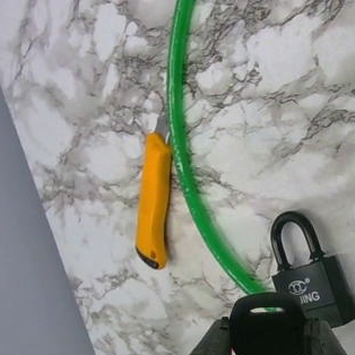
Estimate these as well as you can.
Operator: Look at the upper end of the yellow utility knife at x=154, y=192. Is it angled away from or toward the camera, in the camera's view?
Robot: Toward the camera
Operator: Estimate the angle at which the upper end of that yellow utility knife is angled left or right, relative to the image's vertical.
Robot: 5° right
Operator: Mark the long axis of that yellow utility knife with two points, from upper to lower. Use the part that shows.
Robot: x=161, y=113 and x=147, y=268
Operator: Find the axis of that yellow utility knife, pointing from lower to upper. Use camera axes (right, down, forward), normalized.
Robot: (0.13, -0.95, -0.27)
